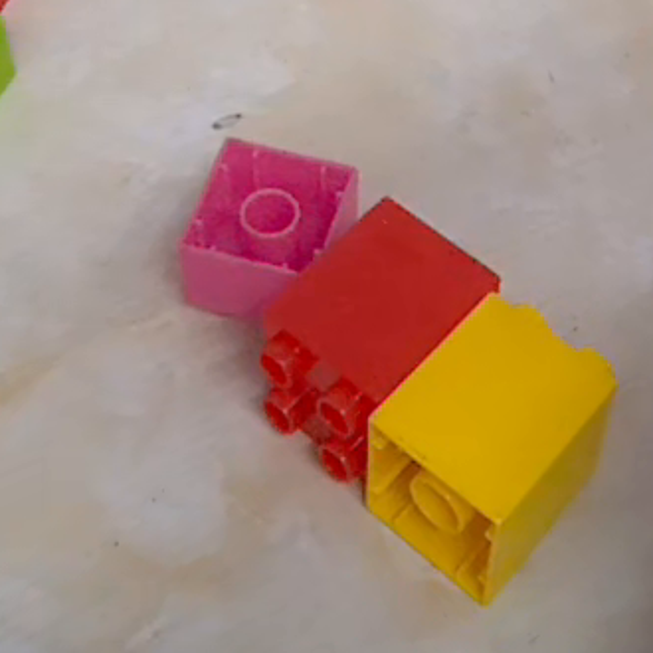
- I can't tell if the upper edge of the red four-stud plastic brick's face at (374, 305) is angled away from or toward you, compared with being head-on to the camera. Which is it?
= Away.
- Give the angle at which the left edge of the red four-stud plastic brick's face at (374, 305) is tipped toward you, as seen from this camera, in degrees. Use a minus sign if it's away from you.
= 2
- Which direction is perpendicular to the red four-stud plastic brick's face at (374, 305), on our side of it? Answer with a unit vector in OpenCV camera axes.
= [-0.01, -0.58, -0.82]
